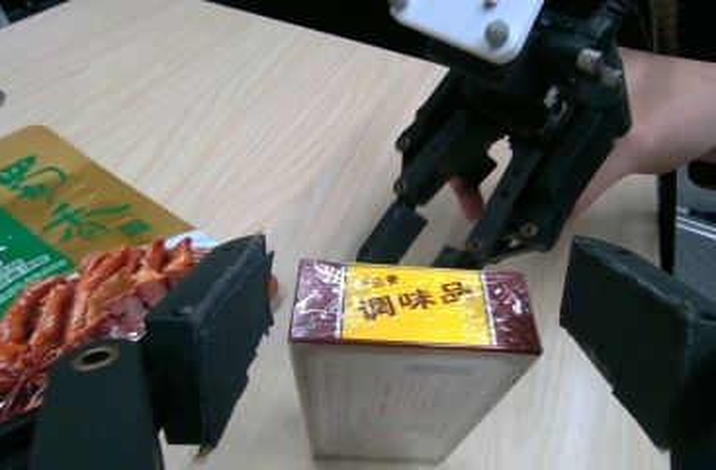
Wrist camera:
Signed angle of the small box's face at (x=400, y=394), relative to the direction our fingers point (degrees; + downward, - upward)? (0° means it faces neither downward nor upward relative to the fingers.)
31
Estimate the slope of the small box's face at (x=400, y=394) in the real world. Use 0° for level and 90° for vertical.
89 deg
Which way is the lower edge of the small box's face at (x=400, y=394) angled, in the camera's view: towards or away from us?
away
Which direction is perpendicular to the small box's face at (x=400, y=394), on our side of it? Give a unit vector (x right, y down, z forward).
[-0.06, 0.75, -0.66]
